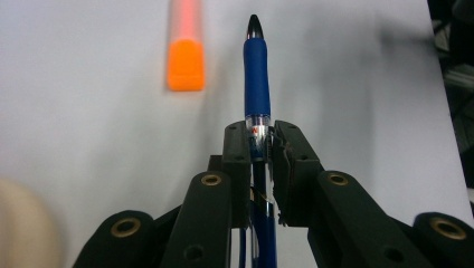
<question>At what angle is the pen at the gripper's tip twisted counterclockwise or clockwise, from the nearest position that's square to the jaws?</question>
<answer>2 degrees counterclockwise</answer>
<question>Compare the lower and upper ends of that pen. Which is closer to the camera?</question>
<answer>lower</answer>
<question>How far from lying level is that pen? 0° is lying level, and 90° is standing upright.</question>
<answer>15 degrees</answer>
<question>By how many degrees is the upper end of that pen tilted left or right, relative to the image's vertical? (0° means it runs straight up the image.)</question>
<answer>2 degrees left</answer>
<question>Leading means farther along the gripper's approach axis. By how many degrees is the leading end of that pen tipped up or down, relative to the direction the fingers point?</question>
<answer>60 degrees up</answer>
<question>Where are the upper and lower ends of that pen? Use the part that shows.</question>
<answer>(252, 15) and (263, 267)</answer>
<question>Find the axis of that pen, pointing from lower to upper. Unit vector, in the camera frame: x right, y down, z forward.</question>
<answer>(-0.02, -0.98, 0.21)</answer>
